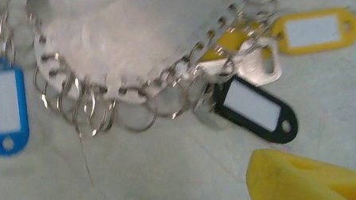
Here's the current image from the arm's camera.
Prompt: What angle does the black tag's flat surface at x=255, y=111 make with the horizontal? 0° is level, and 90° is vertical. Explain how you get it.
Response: Normal (right, down, forward): (0.38, -0.12, -0.92)
Up: (0.26, -0.04, -0.96)
Result: 8 degrees.

